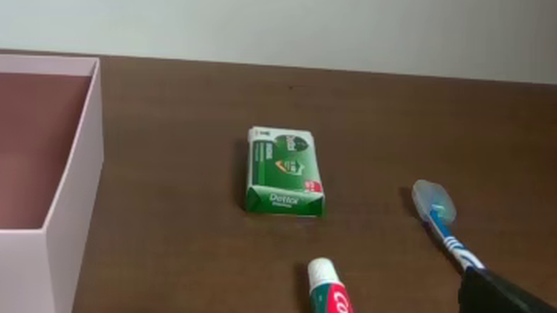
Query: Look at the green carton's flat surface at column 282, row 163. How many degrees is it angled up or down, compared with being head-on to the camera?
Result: 53 degrees up
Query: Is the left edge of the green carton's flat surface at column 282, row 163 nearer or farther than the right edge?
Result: nearer
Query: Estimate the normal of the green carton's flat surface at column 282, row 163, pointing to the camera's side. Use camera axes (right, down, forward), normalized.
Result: [0.13, -0.80, -0.58]
